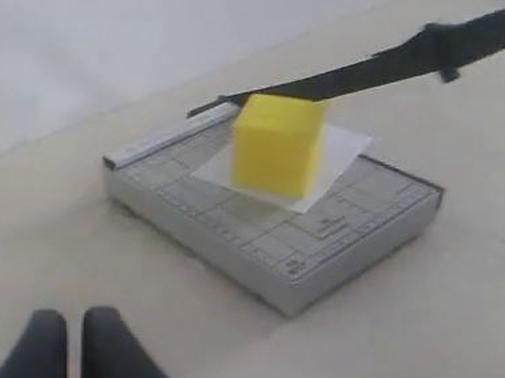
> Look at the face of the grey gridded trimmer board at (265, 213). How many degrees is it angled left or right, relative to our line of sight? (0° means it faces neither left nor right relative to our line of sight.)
right by 7 deg
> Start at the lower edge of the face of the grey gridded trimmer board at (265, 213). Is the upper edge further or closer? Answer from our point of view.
further
